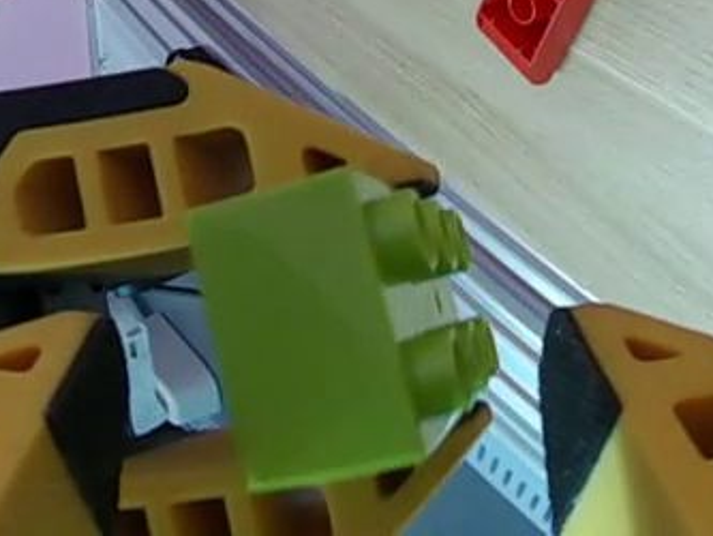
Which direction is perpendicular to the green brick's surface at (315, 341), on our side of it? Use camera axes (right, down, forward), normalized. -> [-0.27, 0.00, -0.96]
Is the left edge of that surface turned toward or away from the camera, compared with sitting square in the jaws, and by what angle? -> 18° away from the camera.
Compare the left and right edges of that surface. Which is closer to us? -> The right edge.
